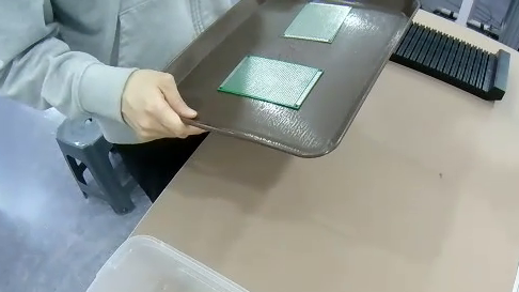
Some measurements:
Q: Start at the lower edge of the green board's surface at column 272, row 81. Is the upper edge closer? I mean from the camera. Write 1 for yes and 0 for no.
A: 0
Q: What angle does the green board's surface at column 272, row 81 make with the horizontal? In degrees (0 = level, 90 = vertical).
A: 10°
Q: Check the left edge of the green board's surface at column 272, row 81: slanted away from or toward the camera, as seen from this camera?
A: Away
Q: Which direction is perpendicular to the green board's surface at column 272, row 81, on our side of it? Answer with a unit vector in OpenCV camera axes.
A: (-0.23, -0.65, -0.72)
